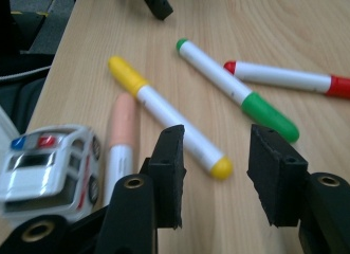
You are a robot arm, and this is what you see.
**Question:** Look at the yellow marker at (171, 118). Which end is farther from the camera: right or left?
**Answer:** left

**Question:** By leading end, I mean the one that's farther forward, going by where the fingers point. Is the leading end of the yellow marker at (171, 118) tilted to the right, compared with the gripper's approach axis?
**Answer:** no

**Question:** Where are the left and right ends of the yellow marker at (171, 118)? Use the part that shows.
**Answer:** (108, 59) and (231, 173)

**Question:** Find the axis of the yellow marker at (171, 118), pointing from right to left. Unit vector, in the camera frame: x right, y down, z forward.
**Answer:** [-0.66, -0.63, 0.40]

